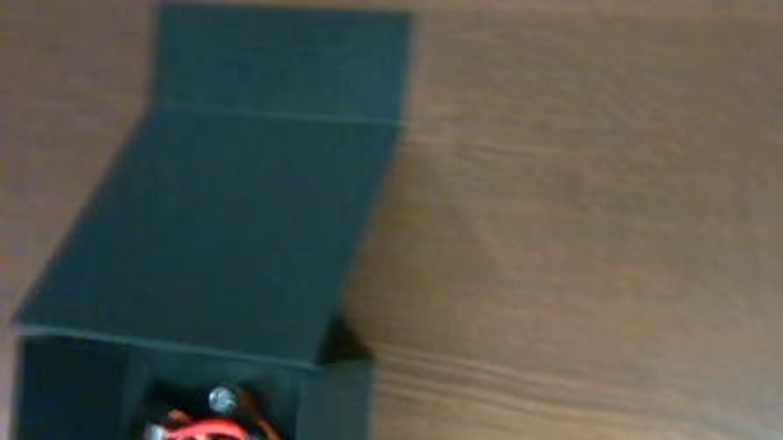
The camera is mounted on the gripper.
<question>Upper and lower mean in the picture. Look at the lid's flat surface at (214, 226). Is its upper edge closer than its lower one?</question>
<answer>no</answer>
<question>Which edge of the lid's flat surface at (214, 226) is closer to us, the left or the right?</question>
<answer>right</answer>
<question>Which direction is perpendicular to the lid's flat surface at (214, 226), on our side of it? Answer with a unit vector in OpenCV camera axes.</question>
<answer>[-0.30, -0.58, -0.76]</answer>
